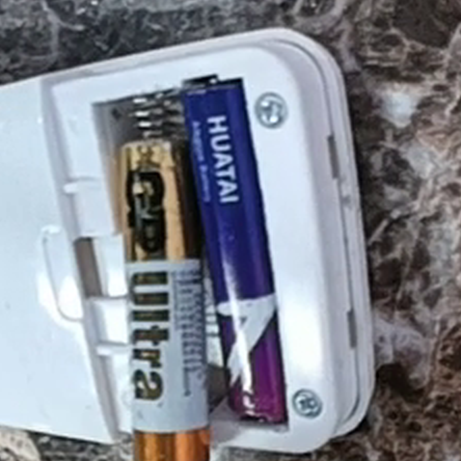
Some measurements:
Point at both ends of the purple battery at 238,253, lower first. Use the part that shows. 262,425 and 209,83
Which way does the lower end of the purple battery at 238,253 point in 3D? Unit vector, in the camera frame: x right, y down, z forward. x=0.16, y=0.97, z=0.19
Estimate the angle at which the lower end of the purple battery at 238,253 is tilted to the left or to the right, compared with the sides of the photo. to the right by 9°
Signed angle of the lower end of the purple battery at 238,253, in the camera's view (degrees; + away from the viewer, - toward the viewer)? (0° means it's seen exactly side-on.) 14
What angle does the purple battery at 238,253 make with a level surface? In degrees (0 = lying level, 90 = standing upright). 2°
